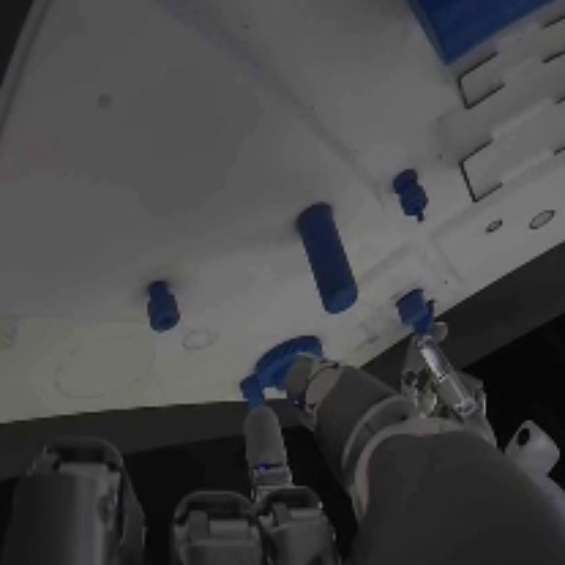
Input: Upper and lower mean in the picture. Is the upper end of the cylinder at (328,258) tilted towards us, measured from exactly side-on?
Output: no
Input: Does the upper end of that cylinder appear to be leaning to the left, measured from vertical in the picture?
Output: yes
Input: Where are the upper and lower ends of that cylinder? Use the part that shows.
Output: (309,207) and (345,309)
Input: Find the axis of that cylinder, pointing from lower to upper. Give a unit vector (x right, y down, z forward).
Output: (-0.34, -0.85, 0.41)
